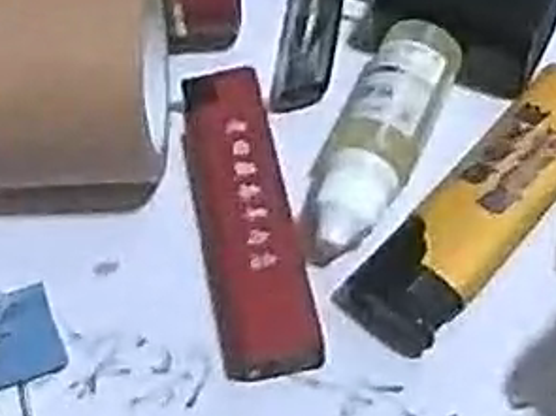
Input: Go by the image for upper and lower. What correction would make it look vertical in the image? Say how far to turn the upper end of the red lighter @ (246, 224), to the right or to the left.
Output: turn it 11 degrees to the right
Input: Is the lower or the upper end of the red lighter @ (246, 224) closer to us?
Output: the lower end
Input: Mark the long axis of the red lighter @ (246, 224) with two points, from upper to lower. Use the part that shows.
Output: (216, 70) and (276, 378)
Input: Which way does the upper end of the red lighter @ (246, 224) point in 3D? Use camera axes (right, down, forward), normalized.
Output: [-0.19, -0.85, 0.50]
